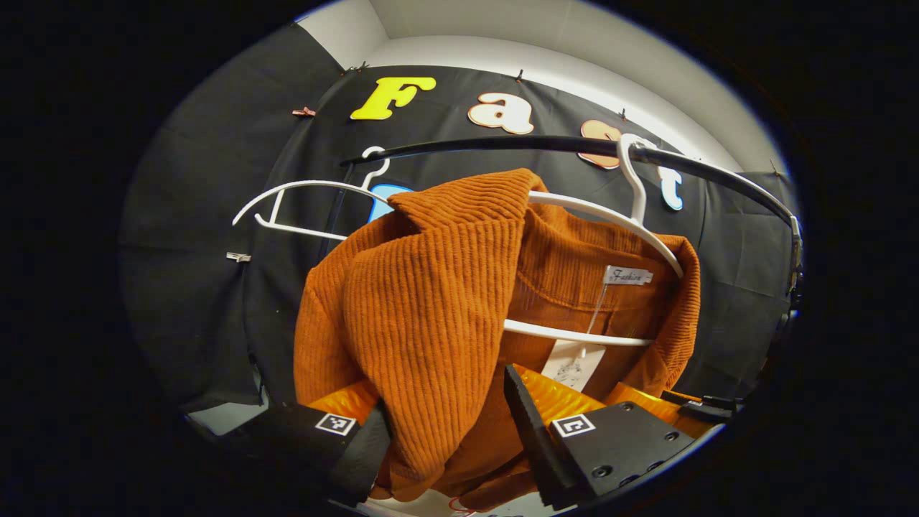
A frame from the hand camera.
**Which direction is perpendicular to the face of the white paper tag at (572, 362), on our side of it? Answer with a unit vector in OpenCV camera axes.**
[0.00, -0.02, -1.00]

